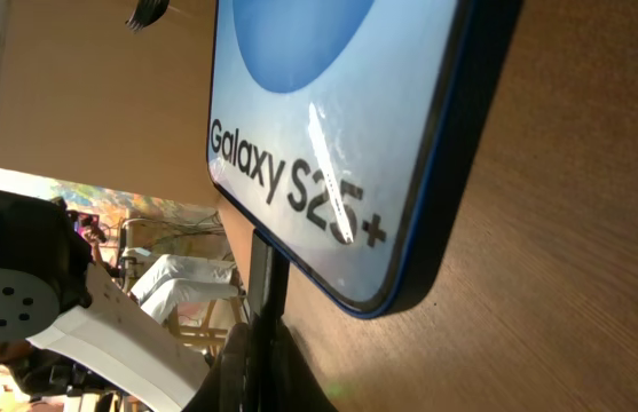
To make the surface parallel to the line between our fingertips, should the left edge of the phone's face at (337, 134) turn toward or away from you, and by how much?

Turn it toward me by 57°.

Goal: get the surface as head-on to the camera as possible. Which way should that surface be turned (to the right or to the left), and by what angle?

Turn it right by 47°.

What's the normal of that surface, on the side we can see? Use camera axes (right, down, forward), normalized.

[-0.76, 0.05, -0.64]

